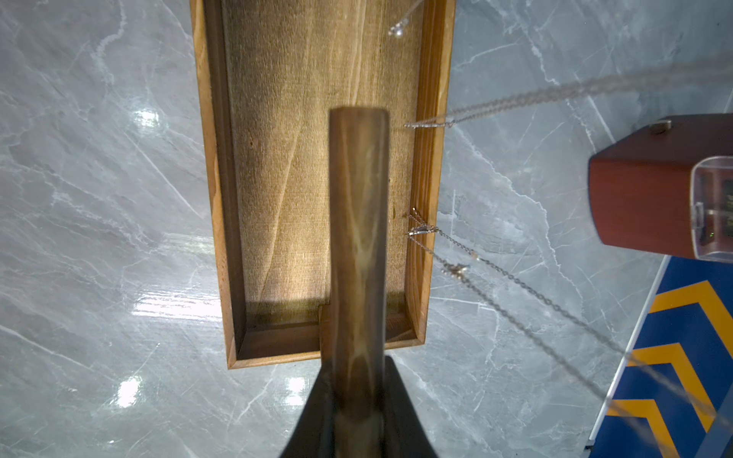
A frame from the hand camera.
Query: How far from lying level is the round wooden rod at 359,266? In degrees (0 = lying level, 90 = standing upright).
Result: 4°
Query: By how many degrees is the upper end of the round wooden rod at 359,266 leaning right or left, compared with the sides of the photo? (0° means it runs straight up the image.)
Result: 1° left
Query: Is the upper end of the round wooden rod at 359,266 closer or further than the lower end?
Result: closer
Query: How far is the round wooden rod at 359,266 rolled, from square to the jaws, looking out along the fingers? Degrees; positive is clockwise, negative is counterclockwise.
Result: -1
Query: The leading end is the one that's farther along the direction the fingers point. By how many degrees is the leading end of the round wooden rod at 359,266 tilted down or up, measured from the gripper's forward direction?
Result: 73° up
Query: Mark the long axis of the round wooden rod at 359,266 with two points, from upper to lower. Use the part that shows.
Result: 357,107 and 360,457
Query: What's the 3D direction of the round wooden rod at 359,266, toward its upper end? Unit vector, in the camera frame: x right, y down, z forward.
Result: (0.00, -0.98, -0.19)
